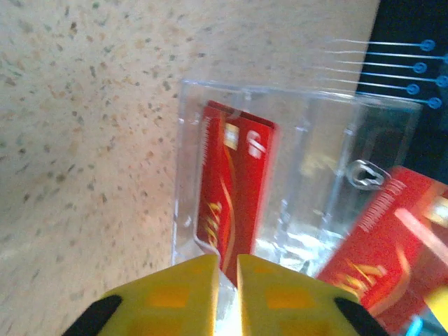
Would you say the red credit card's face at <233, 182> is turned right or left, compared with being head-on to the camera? left
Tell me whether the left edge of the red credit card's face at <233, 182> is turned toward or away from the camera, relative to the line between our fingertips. away from the camera
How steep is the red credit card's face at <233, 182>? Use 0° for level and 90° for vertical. 79°
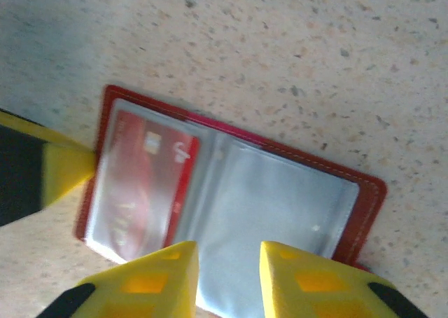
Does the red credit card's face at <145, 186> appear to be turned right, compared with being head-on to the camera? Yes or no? no
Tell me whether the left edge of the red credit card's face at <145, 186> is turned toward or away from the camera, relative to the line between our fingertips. away from the camera
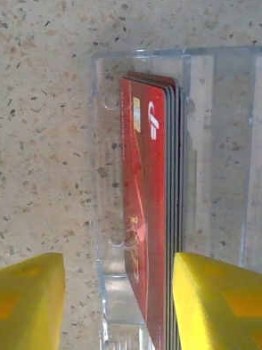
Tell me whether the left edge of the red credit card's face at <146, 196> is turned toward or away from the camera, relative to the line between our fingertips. away from the camera
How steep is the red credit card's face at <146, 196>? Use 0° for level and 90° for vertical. 79°
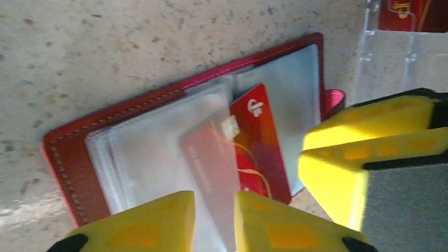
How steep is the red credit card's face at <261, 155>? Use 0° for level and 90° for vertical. 3°
